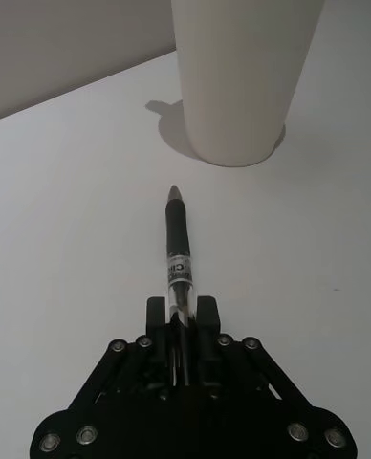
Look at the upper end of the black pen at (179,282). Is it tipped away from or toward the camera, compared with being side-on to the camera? away
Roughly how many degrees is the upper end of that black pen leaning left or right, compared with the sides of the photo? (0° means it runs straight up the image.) left by 3 deg
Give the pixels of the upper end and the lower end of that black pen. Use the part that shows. (175,185) and (184,385)
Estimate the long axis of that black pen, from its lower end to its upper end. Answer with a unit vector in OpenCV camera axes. (-0.05, -0.69, 0.73)
